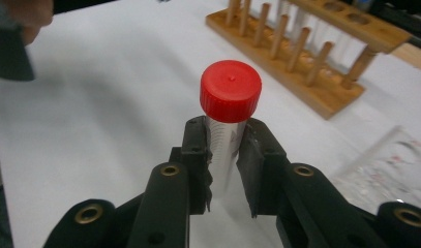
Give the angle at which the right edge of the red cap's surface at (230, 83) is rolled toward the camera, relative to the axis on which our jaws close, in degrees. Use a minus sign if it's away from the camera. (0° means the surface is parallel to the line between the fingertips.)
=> 0
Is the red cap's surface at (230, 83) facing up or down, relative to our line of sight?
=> up
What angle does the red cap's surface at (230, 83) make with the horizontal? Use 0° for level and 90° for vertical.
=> 5°
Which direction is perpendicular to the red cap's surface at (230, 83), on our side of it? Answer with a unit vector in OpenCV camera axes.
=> [0.04, -0.54, -0.84]
